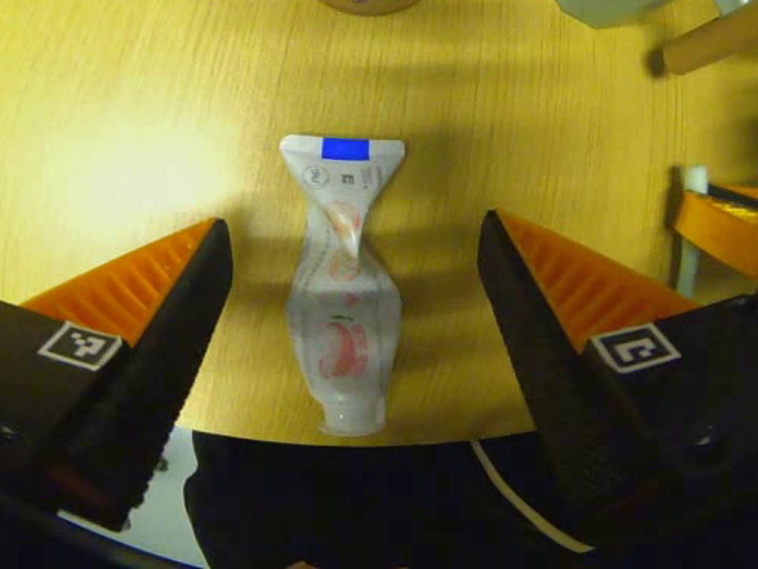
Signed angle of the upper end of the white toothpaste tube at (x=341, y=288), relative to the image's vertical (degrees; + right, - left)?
-3
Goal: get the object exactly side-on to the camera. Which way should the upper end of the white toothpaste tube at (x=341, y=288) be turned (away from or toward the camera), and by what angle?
turn it 21° away from the camera
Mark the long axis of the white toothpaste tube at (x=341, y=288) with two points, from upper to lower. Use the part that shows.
(x=335, y=136) and (x=351, y=436)
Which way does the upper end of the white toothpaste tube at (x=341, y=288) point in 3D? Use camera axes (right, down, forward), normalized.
x=-0.03, y=-0.95, z=-0.31
